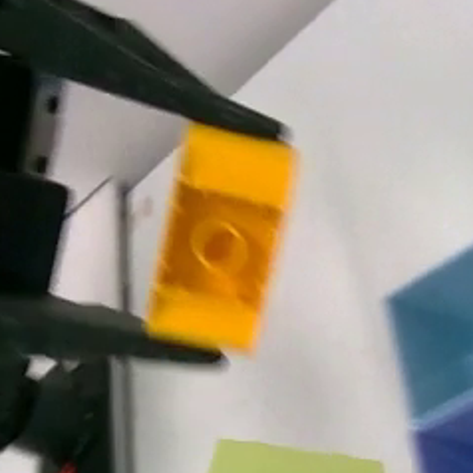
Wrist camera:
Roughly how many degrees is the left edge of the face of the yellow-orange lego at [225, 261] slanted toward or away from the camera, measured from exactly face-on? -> Toward the camera by 3 degrees
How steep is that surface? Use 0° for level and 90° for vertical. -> 65 degrees
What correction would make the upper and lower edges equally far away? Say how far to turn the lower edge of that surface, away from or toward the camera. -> Turn it toward the camera by 7 degrees
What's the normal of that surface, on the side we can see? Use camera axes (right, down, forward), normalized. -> [0.06, 0.09, -0.99]
